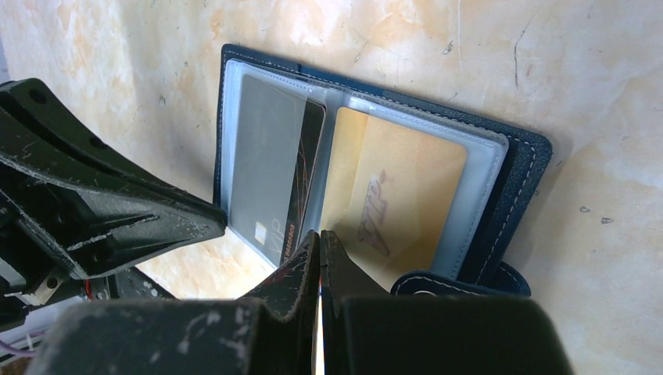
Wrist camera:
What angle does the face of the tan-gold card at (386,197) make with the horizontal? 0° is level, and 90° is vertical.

1 deg

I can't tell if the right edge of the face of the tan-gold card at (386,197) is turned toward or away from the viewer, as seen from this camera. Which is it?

toward

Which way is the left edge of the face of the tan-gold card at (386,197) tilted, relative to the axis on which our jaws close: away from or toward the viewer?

away

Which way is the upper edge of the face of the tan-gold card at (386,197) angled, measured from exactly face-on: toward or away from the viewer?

toward

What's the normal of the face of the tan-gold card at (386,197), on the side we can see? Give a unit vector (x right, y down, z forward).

x=-0.62, y=0.18, z=-0.76

